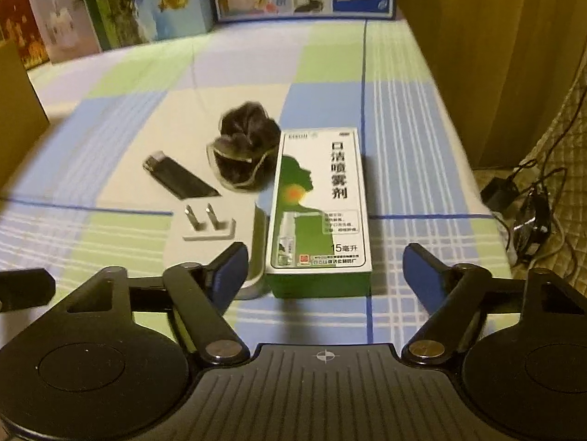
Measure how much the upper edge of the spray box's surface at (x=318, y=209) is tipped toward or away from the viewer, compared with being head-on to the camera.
37 deg away from the viewer

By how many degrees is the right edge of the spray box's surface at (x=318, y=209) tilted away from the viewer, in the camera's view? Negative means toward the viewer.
-5

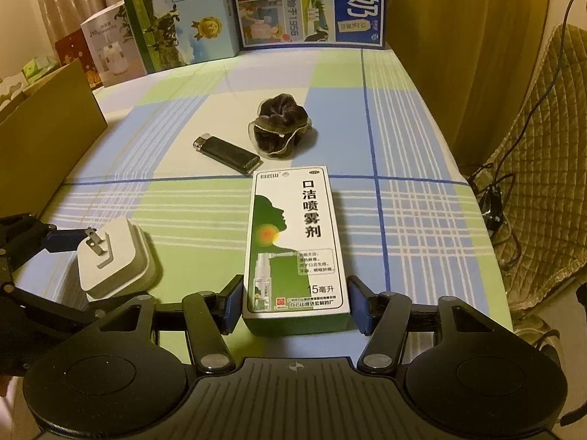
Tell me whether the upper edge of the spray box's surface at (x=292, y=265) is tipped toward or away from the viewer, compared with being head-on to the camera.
Away from the viewer

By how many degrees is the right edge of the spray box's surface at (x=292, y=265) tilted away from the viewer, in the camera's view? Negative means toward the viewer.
-7

